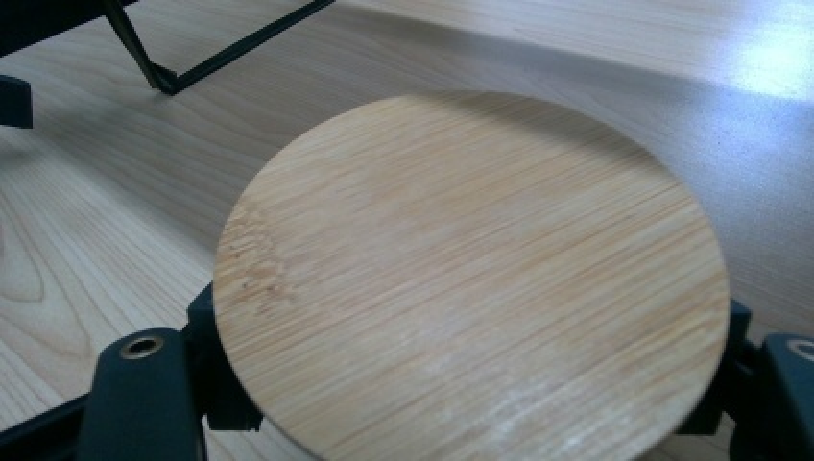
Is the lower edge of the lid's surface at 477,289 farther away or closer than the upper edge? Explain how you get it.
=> Normal (right, down, forward): x=-0.08, y=-0.62, z=-0.78
Result: Closer.
